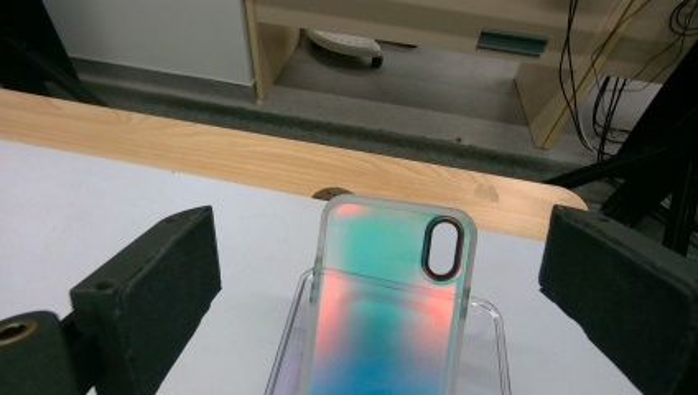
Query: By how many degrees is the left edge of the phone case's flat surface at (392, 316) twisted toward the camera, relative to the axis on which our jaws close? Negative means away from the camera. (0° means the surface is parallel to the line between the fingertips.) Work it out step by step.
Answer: Normal (right, down, forward): [0.00, -0.20, -0.98]
Line between the fingertips: [1.00, 0.01, 0.01]
Result: 0
